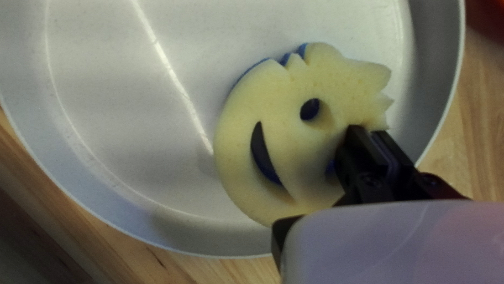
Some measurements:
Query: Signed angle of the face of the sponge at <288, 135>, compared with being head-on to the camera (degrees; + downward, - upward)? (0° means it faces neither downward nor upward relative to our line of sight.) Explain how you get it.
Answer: Normal (right, down, forward): x=-0.05, y=0.22, z=-0.97
Result: 12
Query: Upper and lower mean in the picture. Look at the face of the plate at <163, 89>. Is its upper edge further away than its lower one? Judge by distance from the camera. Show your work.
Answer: Normal (right, down, forward): x=0.05, y=0.39, z=-0.92
Result: No.
